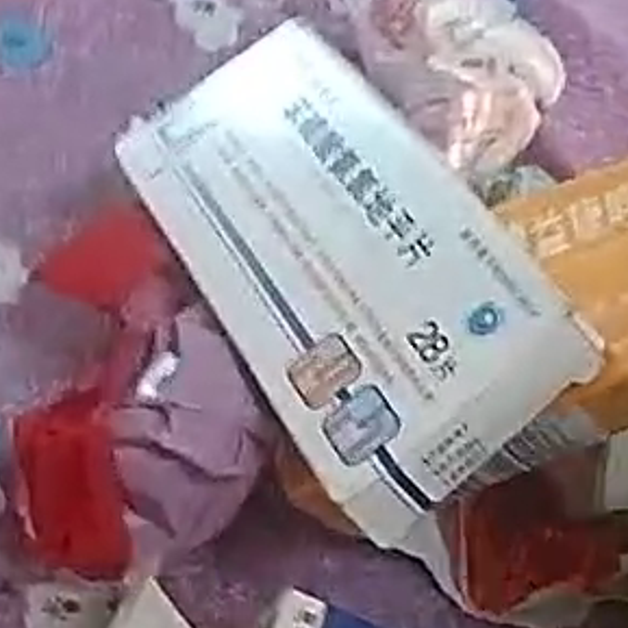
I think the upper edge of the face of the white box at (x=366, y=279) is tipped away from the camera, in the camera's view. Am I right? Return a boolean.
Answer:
true
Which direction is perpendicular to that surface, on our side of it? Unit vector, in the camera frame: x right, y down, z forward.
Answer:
(-0.44, -0.49, -0.75)
